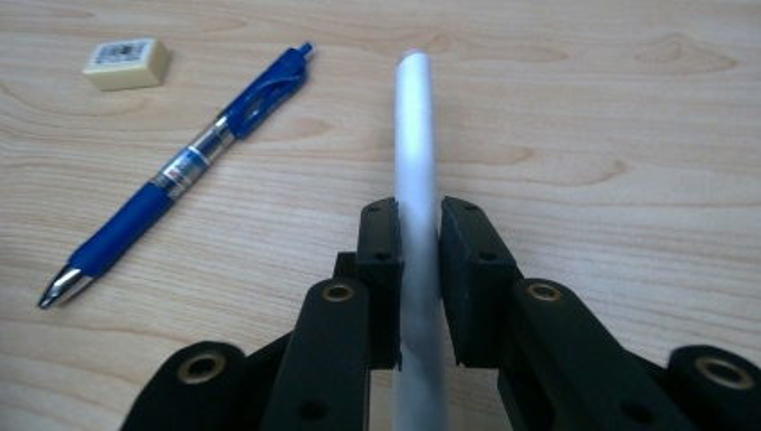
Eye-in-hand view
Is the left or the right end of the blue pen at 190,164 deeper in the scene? the right end
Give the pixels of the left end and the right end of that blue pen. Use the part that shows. 40,307 and 313,48
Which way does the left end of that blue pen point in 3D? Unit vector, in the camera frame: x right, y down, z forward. [-0.56, 0.75, -0.35]
